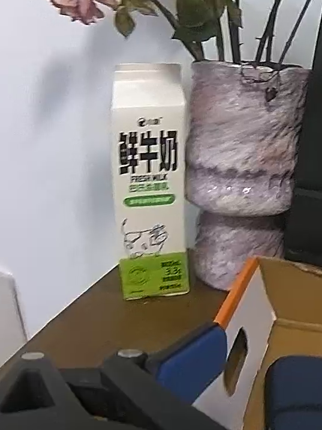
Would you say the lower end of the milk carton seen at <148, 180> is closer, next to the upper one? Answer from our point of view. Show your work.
Ends: lower <155, 297>; upper <152, 63>
Axis, upper to lower (right, down, forward): x=0.03, y=0.95, z=0.31
Result: No
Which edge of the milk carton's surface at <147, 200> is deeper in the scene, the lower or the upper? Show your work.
Normal (right, down, forward): x=0.12, y=0.33, z=-0.94
Result: Lower
